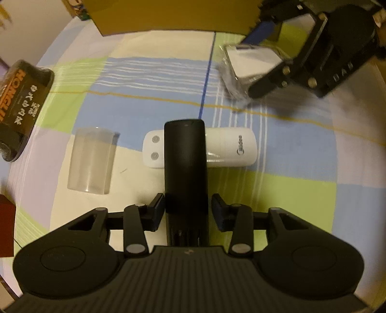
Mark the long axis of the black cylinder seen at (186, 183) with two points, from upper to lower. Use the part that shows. (183, 119) and (189, 247)
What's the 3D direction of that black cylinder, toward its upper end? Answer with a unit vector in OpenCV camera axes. (-0.05, -0.99, 0.16)
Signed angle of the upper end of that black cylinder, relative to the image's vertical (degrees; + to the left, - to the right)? 3
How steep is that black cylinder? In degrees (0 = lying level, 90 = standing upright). 7 degrees
